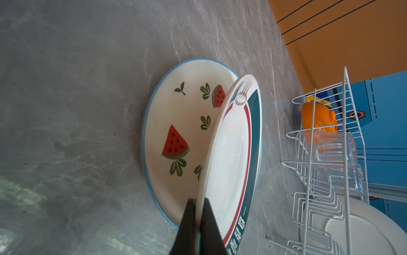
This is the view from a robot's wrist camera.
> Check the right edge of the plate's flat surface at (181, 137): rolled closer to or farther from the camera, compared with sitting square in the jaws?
farther from the camera
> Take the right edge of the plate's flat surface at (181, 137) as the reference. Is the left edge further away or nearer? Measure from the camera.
nearer
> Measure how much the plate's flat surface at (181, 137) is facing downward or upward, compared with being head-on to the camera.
upward by 2°
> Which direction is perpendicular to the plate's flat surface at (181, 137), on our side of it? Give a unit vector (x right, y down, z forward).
x=0.68, y=-0.08, z=-0.73
